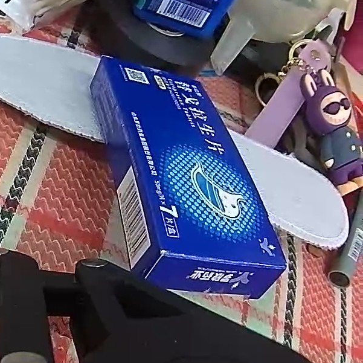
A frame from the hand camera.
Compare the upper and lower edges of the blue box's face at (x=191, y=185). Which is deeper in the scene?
Upper
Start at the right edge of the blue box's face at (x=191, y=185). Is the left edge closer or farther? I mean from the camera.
Closer
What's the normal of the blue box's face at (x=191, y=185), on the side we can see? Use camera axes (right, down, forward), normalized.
[0.46, -0.70, -0.55]
